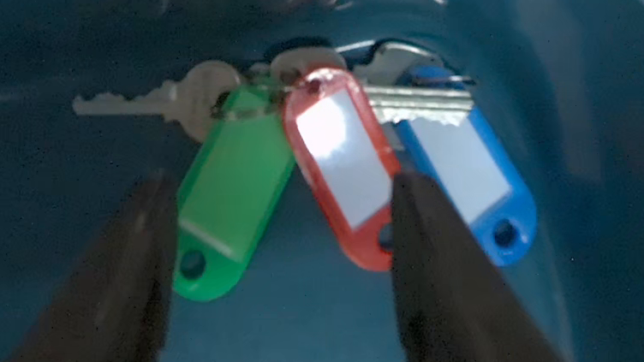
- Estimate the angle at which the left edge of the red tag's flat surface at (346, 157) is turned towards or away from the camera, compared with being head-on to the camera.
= 15° towards
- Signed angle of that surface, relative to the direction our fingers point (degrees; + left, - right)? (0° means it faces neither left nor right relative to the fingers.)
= -11
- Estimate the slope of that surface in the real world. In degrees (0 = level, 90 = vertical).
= 6°
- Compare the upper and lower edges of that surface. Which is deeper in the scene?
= lower
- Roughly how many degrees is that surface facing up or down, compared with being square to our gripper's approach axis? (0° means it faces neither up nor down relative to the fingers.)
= 42° up
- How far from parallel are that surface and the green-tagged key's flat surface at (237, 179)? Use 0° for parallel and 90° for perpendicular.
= 6°
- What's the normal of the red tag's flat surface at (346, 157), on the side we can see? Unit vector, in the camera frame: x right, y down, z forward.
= (0.21, 0.19, -0.96)
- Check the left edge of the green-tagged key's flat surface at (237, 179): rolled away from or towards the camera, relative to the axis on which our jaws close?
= towards
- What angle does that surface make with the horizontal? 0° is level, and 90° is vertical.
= 0°
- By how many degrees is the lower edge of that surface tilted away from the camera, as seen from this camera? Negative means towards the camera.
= 5
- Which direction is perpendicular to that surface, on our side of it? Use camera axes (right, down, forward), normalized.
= (0.22, 0.08, -0.97)
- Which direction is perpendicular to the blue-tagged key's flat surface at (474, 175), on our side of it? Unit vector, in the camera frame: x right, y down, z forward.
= (0.12, 0.10, -0.99)
